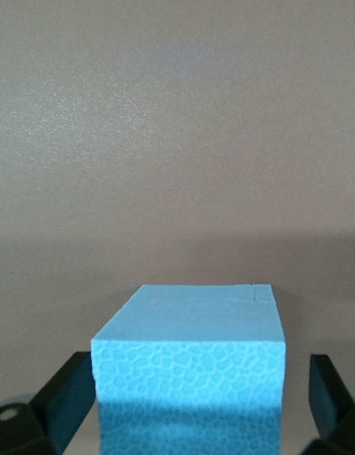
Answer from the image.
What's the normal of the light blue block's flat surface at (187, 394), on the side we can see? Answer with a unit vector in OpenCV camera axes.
[-0.16, 0.11, -0.98]
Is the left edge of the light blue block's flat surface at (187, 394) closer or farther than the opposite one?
farther
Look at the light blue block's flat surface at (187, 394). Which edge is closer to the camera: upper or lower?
the upper edge
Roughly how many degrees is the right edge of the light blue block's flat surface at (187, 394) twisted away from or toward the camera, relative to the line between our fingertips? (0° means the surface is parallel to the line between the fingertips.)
toward the camera by 2°
